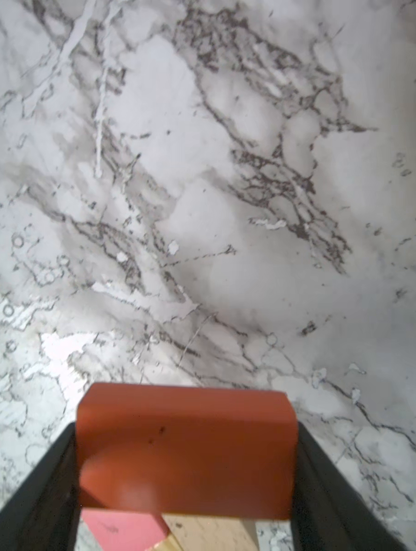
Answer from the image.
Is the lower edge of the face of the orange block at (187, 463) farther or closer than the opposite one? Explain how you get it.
Normal (right, down, forward): x=0.02, y=0.13, z=-0.99
Result: Farther
